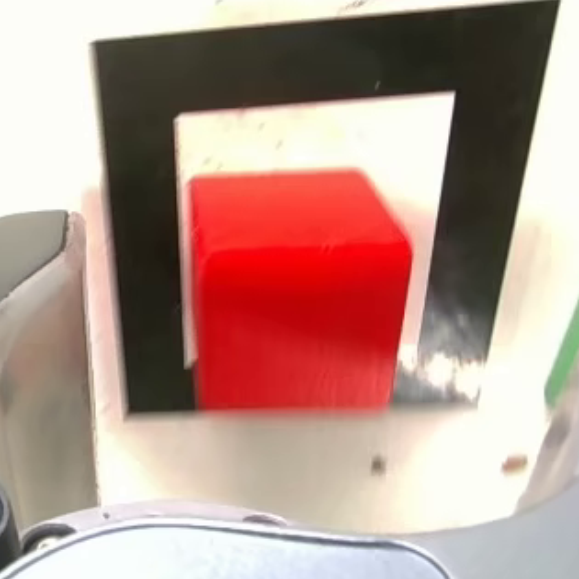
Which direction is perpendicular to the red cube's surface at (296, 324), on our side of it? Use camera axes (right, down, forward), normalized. x=0.18, y=0.48, z=-0.86
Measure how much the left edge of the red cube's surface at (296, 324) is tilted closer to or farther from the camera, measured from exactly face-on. Closer by 12°
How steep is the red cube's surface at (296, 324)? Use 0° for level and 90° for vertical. 1°
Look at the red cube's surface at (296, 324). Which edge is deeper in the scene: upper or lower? Lower
